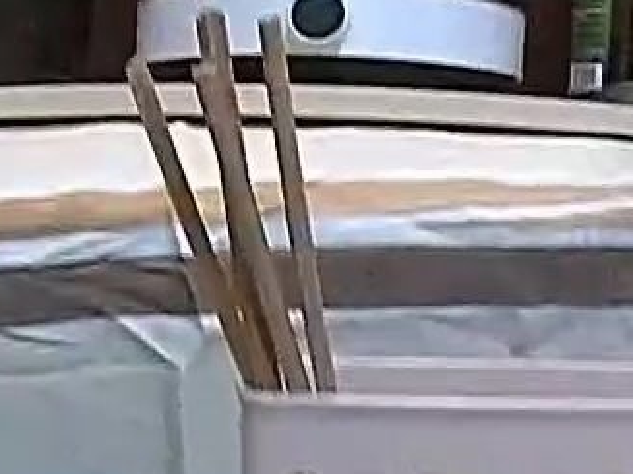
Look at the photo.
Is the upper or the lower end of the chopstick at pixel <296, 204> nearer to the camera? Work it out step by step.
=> Ends: lower <327, 392>; upper <267, 16>
Axis, upper to lower (right, down, forward): (0.15, 0.95, 0.29)
Result: upper
